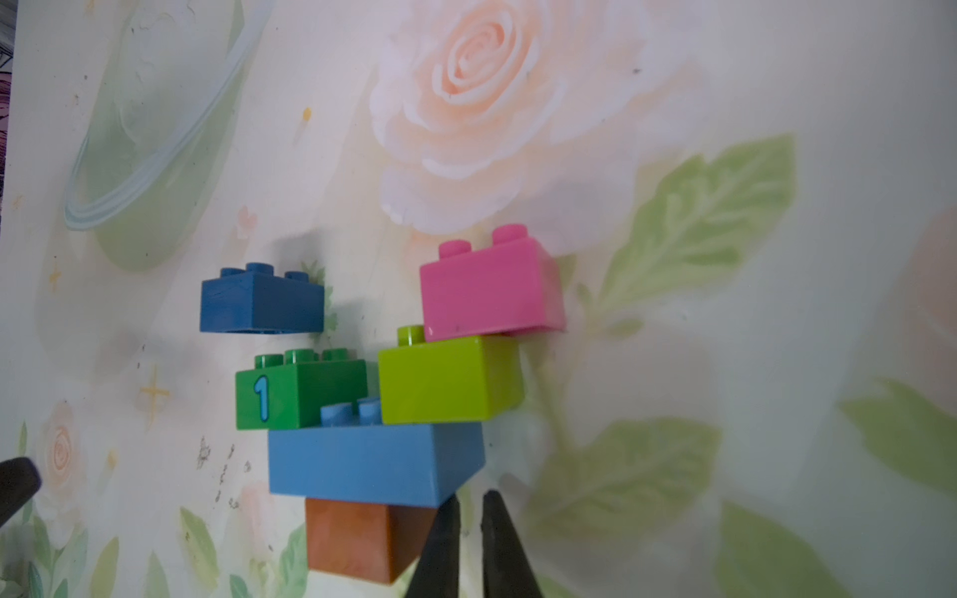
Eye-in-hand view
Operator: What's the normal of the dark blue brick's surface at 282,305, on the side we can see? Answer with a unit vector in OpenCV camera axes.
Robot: [0.86, -0.09, -0.51]
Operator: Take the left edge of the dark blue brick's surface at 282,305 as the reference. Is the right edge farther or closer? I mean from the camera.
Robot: Farther
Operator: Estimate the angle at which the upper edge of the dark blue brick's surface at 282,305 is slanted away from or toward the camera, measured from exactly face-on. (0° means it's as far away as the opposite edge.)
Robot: Away by 5°
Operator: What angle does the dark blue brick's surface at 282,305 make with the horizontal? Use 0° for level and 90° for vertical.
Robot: 82°
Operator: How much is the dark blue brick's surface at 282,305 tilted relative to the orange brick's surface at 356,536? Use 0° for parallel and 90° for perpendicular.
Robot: 81°
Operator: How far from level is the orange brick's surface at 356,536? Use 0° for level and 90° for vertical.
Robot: 3°
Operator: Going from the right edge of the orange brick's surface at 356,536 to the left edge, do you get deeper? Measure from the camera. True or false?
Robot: True
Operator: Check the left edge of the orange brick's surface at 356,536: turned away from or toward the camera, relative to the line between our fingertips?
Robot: Away
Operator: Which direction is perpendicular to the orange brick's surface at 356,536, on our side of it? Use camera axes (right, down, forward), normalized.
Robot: [-0.38, -0.06, -0.93]
